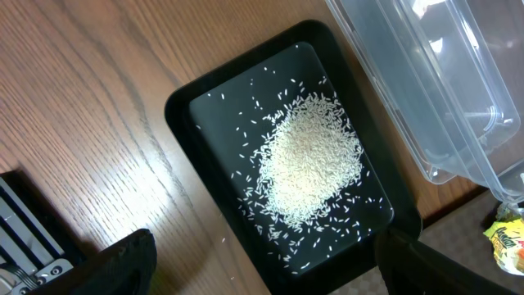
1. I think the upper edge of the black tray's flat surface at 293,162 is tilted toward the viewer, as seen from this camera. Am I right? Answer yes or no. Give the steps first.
Normal (right, down, forward): (0.09, 0.11, -0.99)
Result: Yes
